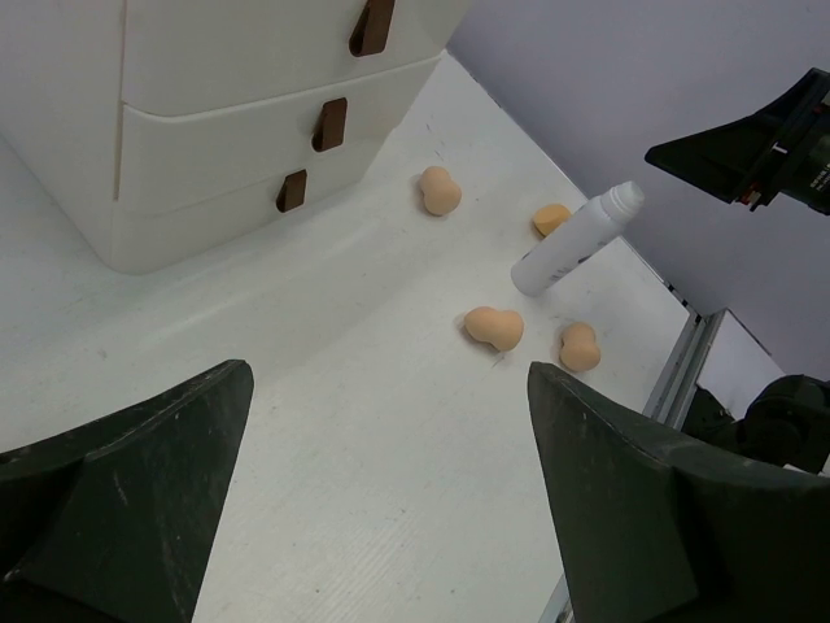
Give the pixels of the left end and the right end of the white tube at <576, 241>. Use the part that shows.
<517, 288> and <641, 190>
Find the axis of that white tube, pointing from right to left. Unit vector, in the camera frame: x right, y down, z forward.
(-0.49, 0.47, 0.74)
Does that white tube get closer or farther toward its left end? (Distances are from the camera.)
farther
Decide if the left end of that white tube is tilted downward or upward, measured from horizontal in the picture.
down
